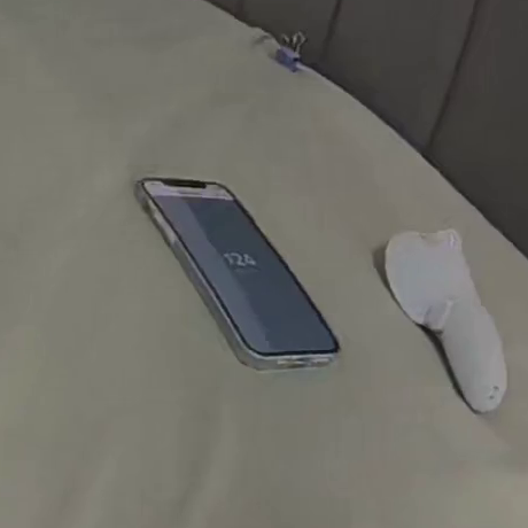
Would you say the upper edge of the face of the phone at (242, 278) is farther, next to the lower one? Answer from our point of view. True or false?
true

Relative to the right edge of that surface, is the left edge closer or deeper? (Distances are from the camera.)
closer

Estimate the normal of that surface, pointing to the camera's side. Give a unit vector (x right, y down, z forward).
x=0.44, y=-0.76, z=-0.49

